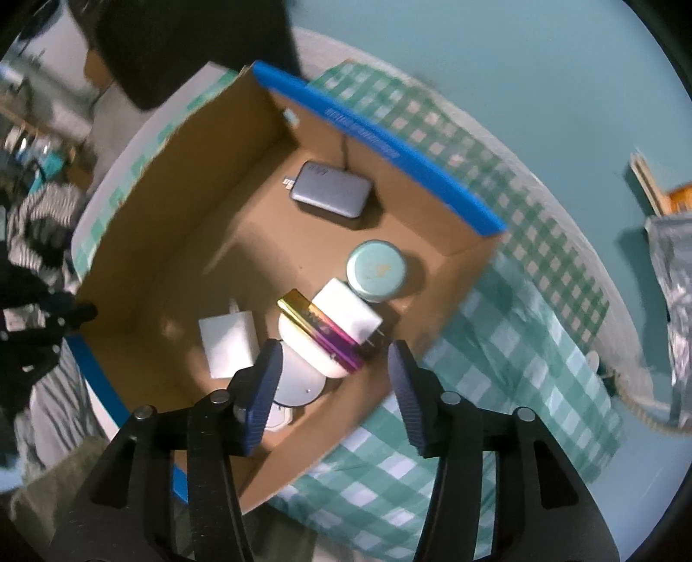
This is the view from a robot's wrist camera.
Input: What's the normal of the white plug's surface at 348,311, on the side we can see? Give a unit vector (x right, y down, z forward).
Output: (-0.04, -0.05, -1.00)
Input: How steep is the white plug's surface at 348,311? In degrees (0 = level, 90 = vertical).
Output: 2 deg
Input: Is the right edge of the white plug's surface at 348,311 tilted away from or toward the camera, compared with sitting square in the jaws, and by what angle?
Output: Toward by 5 deg
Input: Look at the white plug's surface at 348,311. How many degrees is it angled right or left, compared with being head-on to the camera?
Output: Left by 2 deg
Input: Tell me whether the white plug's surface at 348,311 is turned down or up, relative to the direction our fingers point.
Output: Up
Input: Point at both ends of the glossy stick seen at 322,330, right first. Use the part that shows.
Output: 362,365 and 283,294
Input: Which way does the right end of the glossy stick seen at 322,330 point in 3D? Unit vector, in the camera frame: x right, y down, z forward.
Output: (0.75, 0.65, -0.09)
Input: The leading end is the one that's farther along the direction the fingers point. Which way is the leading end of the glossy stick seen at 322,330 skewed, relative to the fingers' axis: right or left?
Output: Left
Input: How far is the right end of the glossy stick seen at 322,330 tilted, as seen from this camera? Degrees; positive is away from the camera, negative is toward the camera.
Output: -2
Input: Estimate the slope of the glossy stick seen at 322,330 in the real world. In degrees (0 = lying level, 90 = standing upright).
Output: 2 deg
